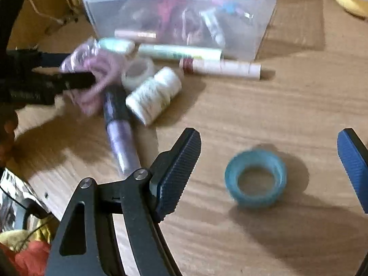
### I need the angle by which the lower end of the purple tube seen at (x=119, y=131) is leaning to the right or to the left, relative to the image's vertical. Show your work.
Ends: lower (x=131, y=176); upper (x=113, y=84)
Result: right by 11 degrees

